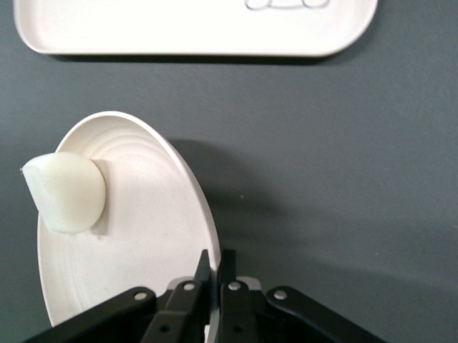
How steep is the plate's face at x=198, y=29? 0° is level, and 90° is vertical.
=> 4°
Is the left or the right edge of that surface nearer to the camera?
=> right
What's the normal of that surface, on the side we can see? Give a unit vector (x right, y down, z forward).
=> (-0.27, 0.04, -0.96)
